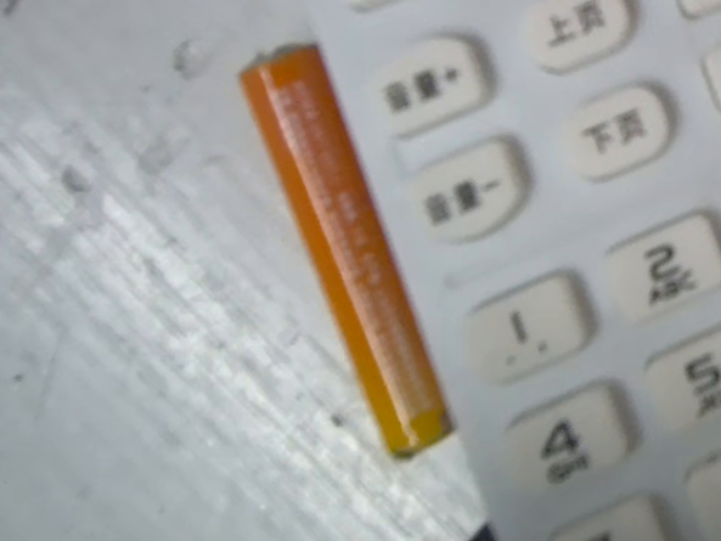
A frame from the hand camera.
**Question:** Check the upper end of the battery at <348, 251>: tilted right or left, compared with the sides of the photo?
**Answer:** Left.

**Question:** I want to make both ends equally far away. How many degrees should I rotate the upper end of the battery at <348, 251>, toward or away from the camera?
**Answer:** Turn it 2 degrees toward the camera.

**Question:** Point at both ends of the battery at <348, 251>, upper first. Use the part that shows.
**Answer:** <268, 52> and <427, 446>

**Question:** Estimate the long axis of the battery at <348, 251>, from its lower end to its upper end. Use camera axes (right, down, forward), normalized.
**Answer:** (-0.39, -0.92, 0.02)

